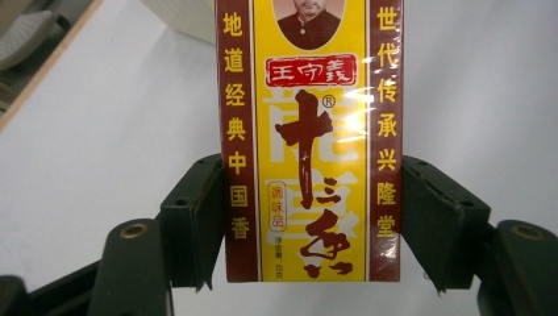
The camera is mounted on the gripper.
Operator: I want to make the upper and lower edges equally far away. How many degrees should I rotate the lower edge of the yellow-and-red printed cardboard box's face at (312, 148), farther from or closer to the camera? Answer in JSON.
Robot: {"turn": "closer", "degrees": 4}
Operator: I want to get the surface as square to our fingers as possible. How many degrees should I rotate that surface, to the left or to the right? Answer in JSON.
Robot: {"turn": "right", "degrees": 3}
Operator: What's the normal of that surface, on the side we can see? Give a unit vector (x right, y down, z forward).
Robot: x=-0.05, y=0.10, z=-0.99
